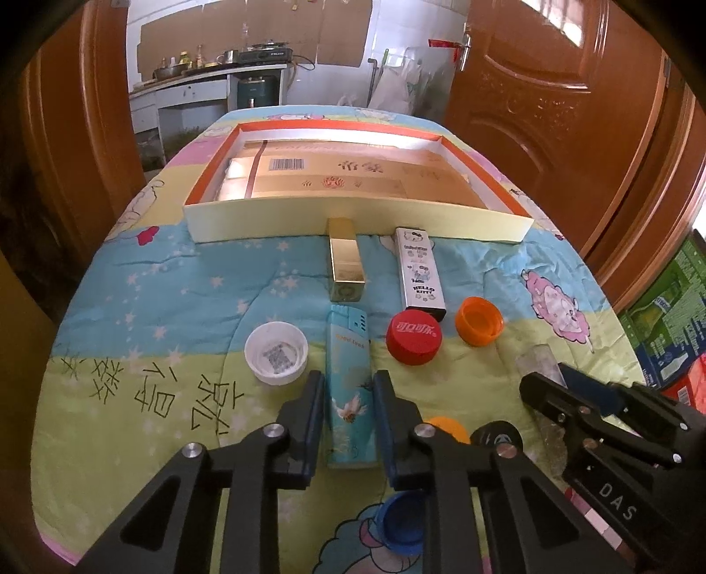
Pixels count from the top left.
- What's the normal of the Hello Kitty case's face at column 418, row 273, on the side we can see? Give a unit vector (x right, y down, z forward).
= x=0.08, y=-0.66, z=-0.74
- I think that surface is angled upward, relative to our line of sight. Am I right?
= Yes.
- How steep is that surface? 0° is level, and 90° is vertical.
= 3°.
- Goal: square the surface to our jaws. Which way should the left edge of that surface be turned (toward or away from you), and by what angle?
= Turn it 3° away from me.
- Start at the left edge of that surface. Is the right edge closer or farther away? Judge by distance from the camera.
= Farther away.
